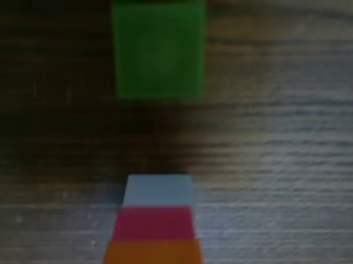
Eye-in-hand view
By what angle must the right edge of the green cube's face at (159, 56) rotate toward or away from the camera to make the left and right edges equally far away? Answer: Turn it 4° toward the camera
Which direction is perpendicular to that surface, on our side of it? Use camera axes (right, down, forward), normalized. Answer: [0.11, 0.22, -0.97]
